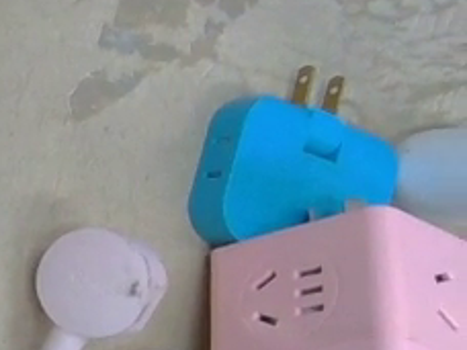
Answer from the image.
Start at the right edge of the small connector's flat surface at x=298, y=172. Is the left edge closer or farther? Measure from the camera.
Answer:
closer
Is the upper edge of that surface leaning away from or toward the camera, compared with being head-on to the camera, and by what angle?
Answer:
4° away from the camera
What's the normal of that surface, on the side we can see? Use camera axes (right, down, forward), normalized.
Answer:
x=0.68, y=-0.05, z=-0.73
